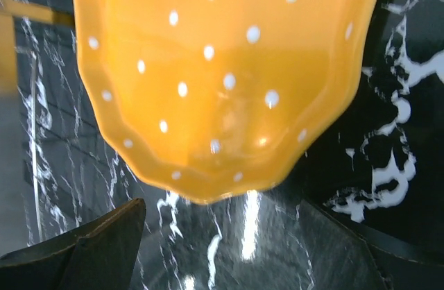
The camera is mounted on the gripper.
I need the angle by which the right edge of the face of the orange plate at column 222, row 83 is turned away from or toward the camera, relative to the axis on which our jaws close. Toward by 31°.
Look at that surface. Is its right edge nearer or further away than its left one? Nearer.
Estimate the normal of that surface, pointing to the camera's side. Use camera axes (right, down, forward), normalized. x=-0.52, y=0.12, z=-0.85
